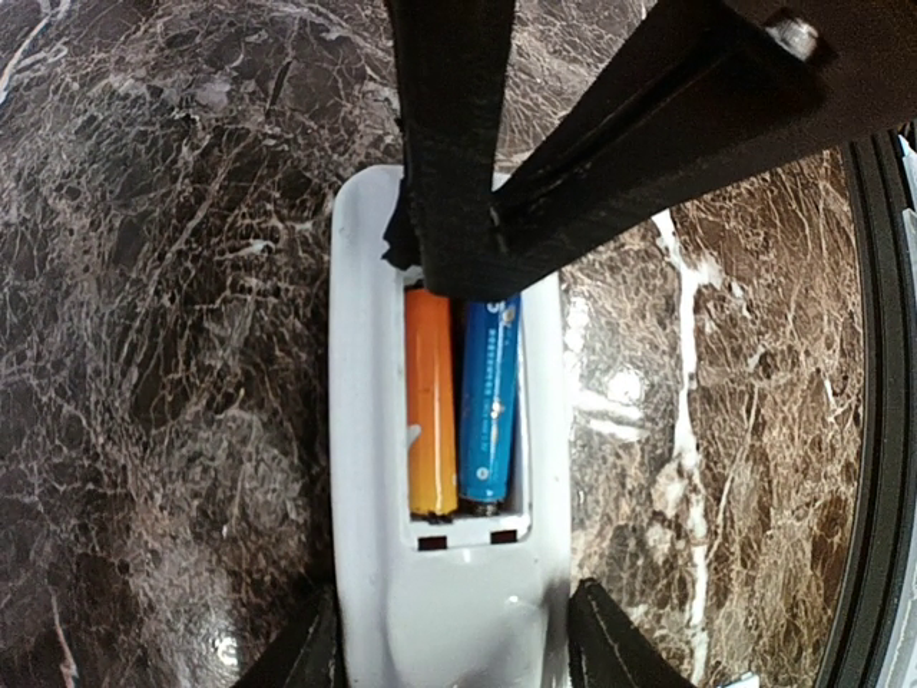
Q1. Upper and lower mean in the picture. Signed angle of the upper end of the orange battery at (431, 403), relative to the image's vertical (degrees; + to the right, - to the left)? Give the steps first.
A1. Ends: upper (427, 289); lower (435, 516)
Result: -2

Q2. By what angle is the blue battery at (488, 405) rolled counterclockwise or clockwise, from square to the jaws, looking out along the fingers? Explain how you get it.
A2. Ends: upper (493, 296); lower (482, 514)
Axis, lower to upper (right, down, forward): (0.05, -0.99, 0.14)
Fingers: (-0.02, -0.40, 0.92)
Result: Clockwise by 5°.

